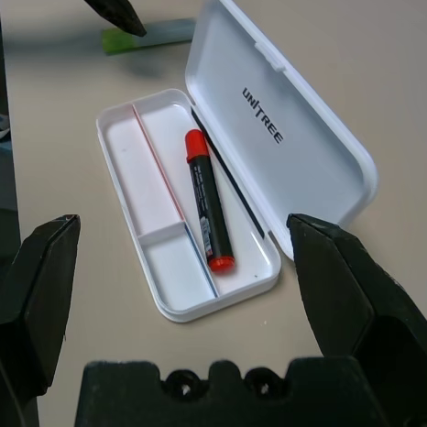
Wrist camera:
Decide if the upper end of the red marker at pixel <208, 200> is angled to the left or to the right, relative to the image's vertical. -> Left
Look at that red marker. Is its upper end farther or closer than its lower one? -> Farther
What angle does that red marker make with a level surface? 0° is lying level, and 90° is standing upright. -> 1°
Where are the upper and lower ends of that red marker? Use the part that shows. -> <192, 130> and <223, 271>
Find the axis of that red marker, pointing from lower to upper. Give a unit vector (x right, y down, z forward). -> x=-0.19, y=-0.84, z=0.51
